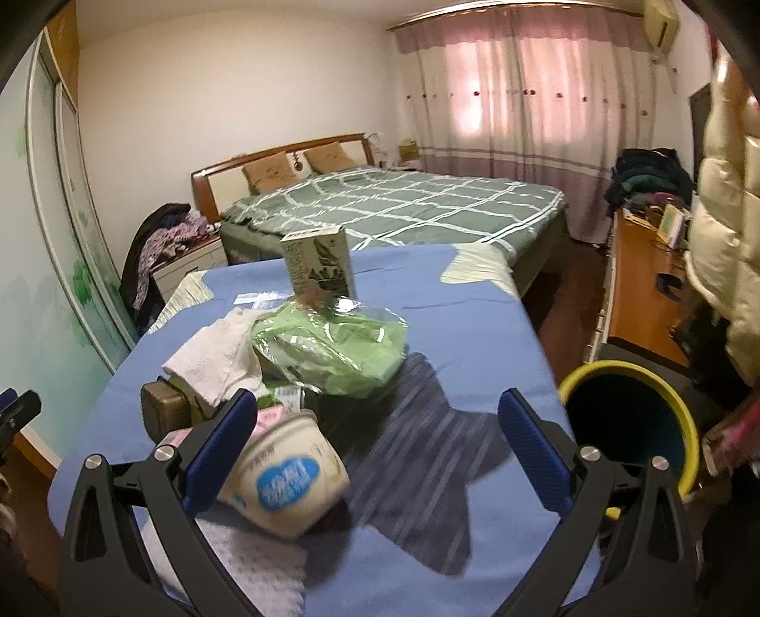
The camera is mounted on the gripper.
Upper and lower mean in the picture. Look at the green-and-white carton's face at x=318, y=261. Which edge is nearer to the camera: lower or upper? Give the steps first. Normal (right, down, forward): [-0.05, 0.52, -0.85]
Result: The upper edge.
